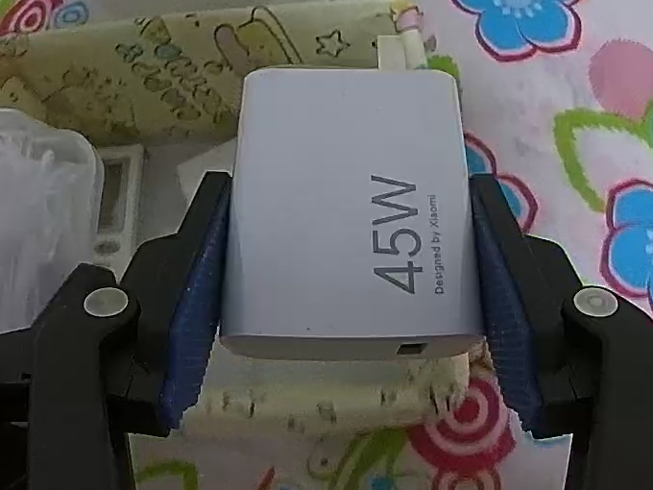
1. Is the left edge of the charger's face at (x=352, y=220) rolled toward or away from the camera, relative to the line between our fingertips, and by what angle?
1 degree away
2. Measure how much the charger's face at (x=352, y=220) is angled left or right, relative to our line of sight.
0 degrees
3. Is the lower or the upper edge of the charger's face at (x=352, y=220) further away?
upper
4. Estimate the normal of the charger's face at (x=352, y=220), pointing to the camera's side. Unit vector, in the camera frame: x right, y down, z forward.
x=-0.05, y=-0.27, z=-0.96
